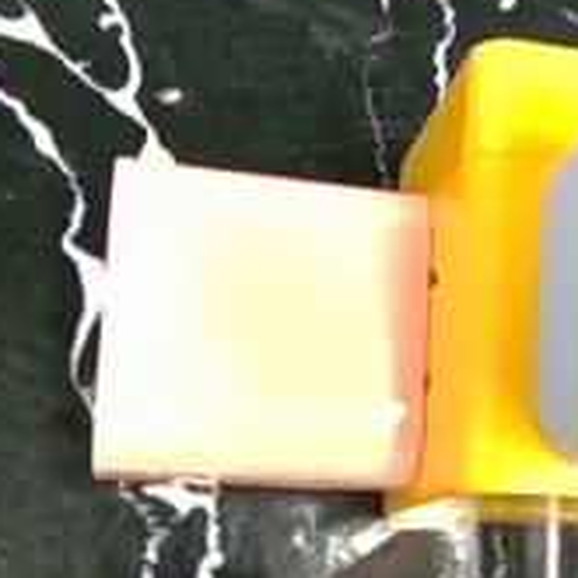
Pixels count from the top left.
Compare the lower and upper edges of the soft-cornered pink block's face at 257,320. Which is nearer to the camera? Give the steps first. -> Normal (right, down, forward): [0.11, -0.22, -0.97]
Result: the lower edge
